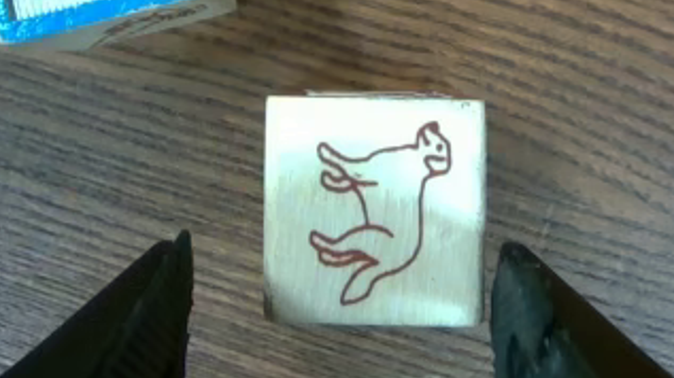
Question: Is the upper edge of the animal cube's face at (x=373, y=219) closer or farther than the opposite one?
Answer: Closer.

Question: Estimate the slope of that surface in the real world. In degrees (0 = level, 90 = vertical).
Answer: 1 deg.

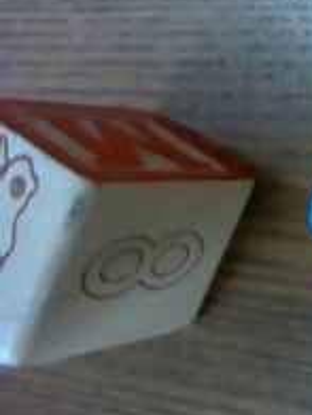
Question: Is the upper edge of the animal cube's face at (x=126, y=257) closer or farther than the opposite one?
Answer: Closer.

